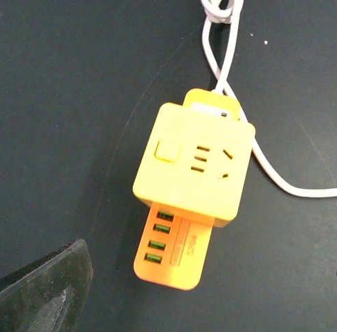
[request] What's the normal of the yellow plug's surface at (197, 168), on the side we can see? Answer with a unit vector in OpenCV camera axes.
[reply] x=-0.09, y=-0.29, z=-0.95
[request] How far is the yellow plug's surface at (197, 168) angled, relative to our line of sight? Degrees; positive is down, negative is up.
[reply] -16
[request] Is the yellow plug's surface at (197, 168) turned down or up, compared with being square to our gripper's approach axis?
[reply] Up.
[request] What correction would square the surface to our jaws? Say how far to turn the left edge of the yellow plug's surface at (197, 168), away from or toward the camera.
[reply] Turn it 5° away from the camera.
